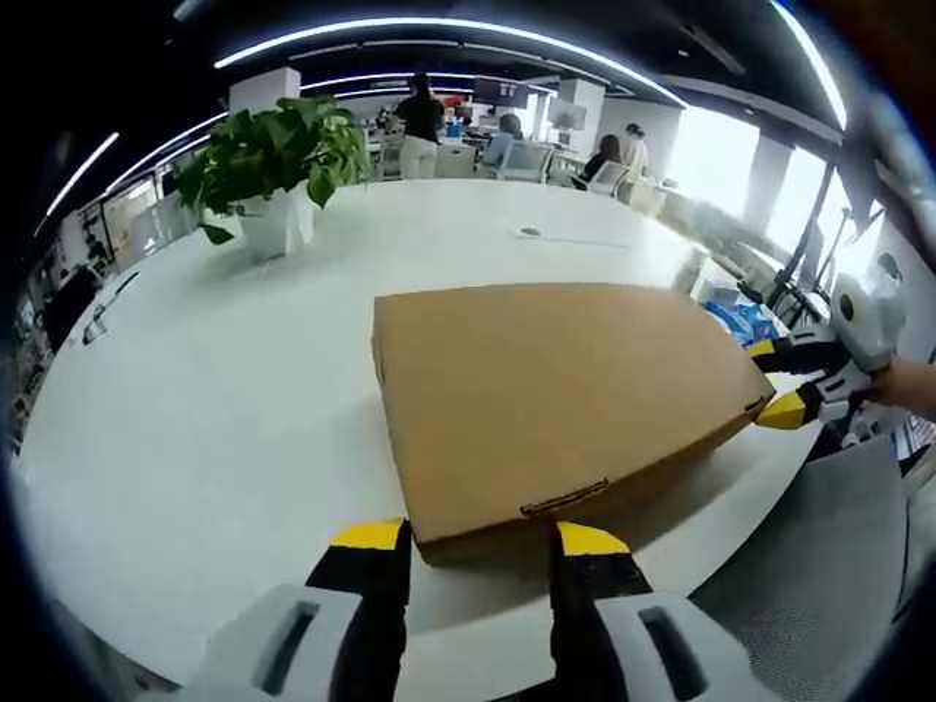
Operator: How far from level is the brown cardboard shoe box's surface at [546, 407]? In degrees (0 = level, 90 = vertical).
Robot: 1 degree
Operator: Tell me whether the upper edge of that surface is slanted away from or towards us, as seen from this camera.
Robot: away
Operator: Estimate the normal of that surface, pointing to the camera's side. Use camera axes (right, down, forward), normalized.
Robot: x=0.06, y=-0.73, z=-0.68
